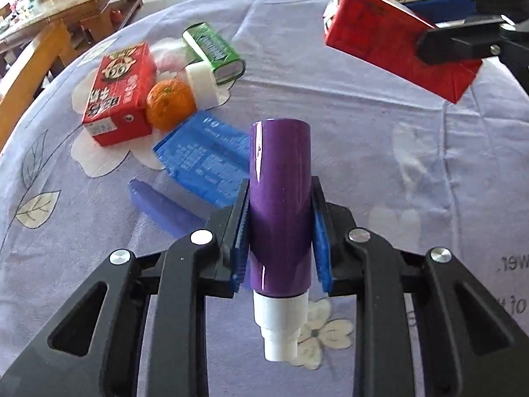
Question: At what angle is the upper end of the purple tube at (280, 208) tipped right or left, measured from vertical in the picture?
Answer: 1 degree left

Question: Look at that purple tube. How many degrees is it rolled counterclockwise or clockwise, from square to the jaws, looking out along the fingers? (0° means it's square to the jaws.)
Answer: 1 degree counterclockwise

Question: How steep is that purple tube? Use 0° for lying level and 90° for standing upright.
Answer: 29 degrees

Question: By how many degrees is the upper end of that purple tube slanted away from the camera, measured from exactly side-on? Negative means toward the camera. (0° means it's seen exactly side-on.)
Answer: -8

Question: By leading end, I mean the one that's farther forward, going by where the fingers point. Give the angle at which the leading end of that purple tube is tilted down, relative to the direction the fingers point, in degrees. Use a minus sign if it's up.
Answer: -63

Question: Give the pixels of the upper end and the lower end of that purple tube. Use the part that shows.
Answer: (278, 119) and (281, 297)

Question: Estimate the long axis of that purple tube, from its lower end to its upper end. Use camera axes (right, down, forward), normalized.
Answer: x=-0.01, y=-1.00, z=-0.09

